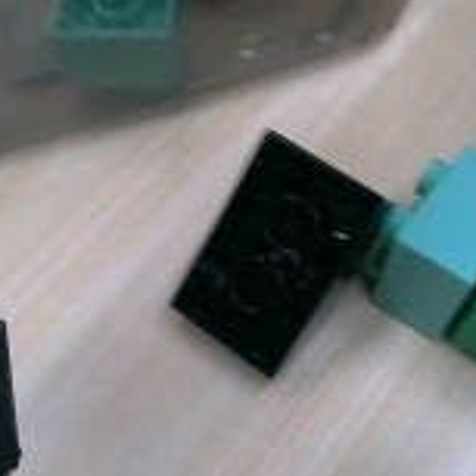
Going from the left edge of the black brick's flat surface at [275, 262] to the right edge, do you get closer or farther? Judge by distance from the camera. Closer.
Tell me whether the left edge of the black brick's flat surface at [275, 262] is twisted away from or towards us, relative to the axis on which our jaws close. Away.
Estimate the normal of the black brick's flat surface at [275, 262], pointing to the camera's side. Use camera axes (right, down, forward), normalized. [-0.31, -0.01, -0.95]
